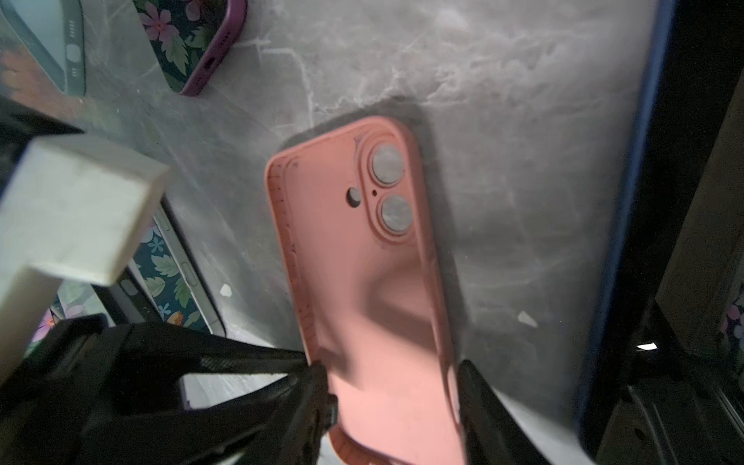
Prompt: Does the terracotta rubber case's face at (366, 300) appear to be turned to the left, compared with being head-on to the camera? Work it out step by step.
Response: Normal (right, down, forward): (-0.51, 0.24, -0.83)
Result: yes

